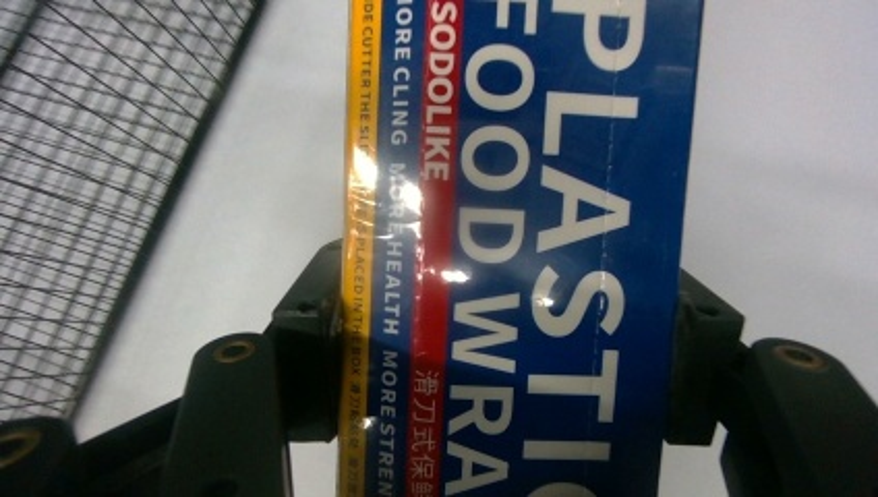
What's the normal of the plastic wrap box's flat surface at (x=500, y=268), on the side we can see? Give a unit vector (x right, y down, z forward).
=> (-0.05, 0.05, -1.00)
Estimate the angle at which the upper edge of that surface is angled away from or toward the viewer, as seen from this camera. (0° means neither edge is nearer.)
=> 5° toward
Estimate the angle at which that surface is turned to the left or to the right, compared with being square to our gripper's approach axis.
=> 3° left
